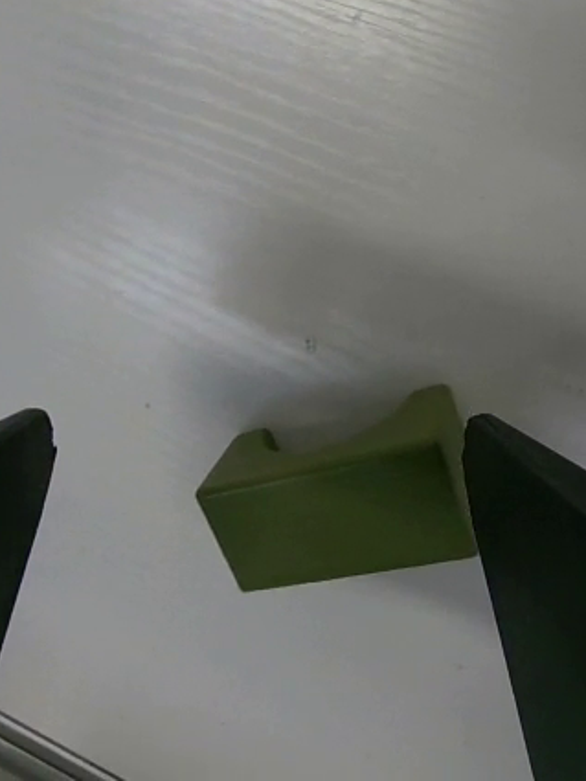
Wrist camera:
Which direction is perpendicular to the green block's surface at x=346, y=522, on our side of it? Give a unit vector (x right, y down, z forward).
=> (-0.26, 0.43, -0.86)
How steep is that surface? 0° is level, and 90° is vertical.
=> 1 degree.
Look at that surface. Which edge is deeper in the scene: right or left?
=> Left.
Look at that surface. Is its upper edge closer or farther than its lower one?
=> Closer.
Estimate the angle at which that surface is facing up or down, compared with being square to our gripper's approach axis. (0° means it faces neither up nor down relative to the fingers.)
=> 28 degrees up.
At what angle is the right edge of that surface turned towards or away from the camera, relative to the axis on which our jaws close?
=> 15 degrees towards.
